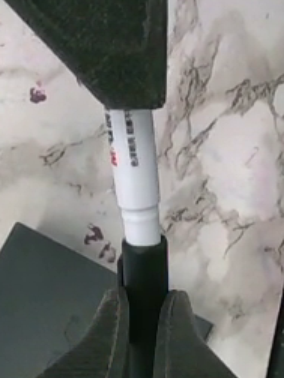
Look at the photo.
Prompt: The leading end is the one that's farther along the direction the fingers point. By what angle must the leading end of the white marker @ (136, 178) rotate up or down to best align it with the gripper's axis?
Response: Turn it down by 70°

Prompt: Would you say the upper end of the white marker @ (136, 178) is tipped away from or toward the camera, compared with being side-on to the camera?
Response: Toward the camera

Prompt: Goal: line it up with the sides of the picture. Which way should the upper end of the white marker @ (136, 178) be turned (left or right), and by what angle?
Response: Turn it right by 7°

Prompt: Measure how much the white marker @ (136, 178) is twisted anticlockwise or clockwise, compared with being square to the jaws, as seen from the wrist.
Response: Anticlockwise by 4°

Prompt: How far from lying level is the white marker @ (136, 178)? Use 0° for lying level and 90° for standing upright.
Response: 40°

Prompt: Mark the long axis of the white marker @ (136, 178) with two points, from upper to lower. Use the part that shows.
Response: (128, 109) and (145, 246)

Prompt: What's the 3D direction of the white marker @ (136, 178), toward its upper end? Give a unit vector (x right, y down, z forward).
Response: (-0.10, -0.89, -0.44)

